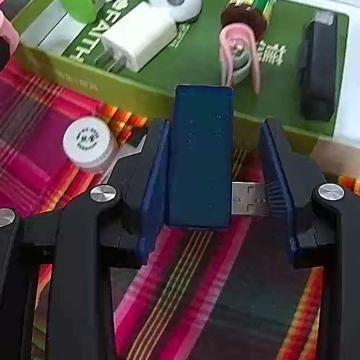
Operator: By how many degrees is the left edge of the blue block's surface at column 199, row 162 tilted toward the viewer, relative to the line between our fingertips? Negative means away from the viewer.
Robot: -1
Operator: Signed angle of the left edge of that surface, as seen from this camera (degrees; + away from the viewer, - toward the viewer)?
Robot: 2
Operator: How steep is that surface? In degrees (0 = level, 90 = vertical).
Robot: 8°.
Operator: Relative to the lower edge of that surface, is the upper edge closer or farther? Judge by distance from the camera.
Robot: Farther.
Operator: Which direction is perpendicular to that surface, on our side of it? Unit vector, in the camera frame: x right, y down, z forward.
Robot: (-0.09, -0.21, -0.97)
